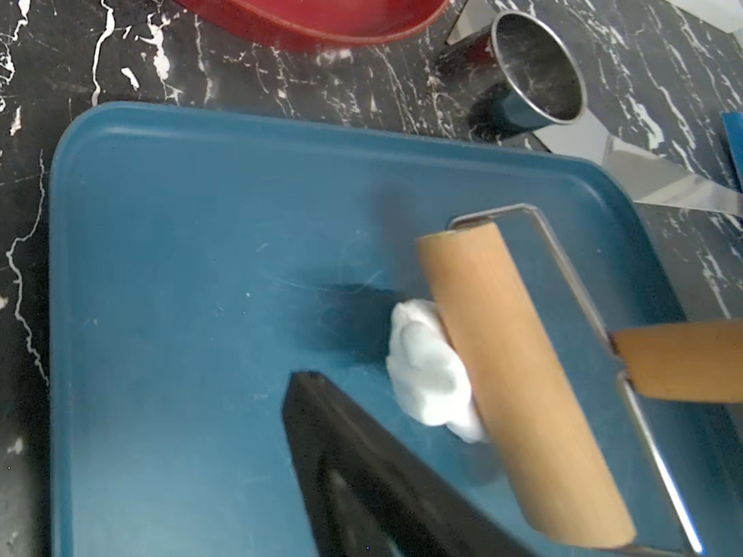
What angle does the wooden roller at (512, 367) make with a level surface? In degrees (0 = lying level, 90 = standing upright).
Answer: 2 deg
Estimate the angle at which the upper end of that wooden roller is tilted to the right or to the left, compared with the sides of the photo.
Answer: 24 deg left
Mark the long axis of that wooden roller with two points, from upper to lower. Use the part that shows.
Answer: (451, 230) and (594, 548)
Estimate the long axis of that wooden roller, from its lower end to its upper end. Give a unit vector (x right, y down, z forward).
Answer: [-0.28, -0.96, -0.04]
